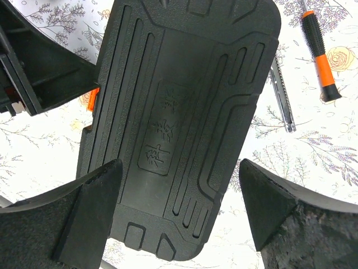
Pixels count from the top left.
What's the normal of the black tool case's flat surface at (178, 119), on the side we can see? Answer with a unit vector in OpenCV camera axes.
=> [-0.06, 0.13, -0.99]
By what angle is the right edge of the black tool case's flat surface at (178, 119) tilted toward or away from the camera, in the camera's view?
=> Toward the camera by 4 degrees.
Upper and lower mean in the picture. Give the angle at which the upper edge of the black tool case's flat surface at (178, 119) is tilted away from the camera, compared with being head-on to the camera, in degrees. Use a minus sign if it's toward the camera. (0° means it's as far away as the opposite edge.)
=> -3
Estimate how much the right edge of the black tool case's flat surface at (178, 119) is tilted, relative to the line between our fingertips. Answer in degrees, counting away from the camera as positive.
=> -3
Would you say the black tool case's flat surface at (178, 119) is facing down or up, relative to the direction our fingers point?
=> Up.
